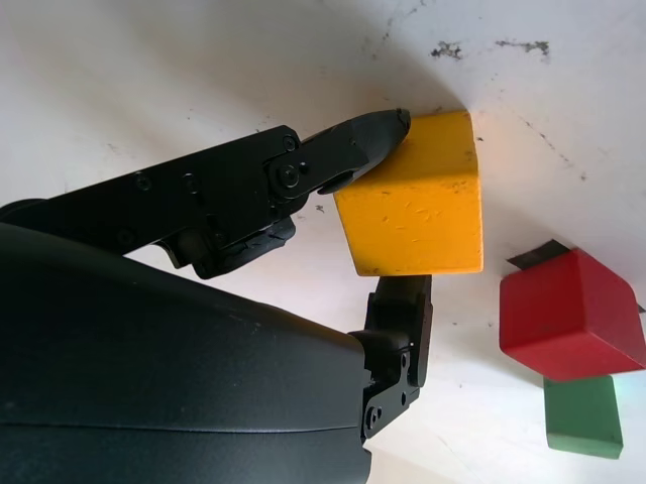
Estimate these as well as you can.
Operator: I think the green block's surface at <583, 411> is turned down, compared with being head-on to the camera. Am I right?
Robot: no
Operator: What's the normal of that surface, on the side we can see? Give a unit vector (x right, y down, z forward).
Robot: x=-0.37, y=-0.61, z=-0.70
